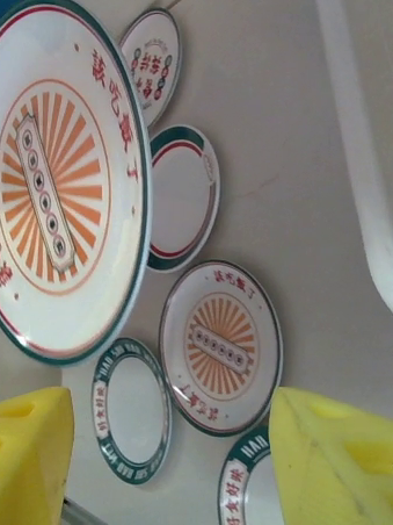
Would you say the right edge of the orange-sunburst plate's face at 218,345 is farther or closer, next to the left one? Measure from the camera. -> Closer
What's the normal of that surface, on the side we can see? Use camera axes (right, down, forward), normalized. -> x=-0.73, y=-0.08, z=-0.67
